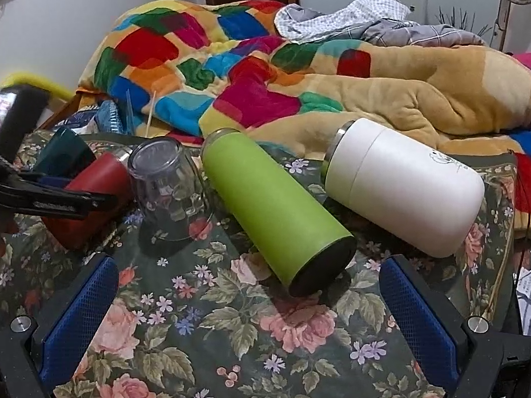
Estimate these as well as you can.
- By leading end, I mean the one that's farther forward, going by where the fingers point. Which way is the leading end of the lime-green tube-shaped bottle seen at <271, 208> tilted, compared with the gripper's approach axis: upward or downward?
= up
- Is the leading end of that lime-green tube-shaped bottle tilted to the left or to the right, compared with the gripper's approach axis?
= left
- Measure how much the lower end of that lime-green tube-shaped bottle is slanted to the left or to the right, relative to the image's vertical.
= right by 37 degrees
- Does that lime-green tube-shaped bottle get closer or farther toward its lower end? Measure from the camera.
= closer
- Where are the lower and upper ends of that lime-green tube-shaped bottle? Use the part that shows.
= <329, 284> and <213, 131>
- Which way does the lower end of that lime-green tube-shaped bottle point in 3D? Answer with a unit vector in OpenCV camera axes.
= [0.49, 0.64, -0.59]
